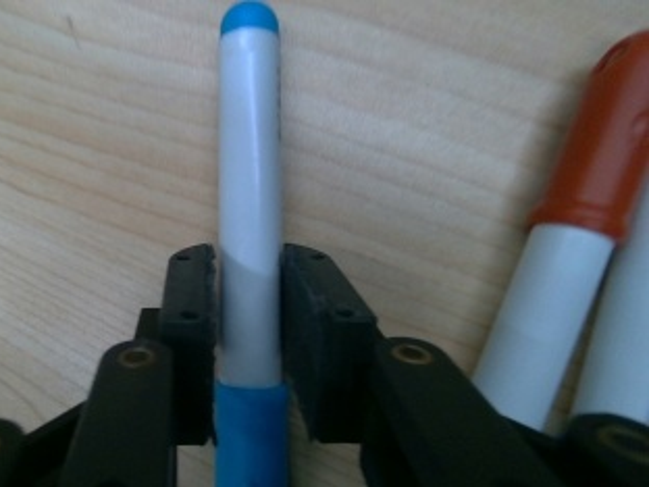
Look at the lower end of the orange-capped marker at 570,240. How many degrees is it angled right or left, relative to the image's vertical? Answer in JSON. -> {"direction": "left", "degrees": 20}
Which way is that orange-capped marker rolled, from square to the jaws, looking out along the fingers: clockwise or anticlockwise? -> Clockwise
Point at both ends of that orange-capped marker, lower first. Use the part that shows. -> 508,417 and 646,32
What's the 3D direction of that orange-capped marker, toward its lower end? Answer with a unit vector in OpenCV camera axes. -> [-0.31, 0.95, -0.07]
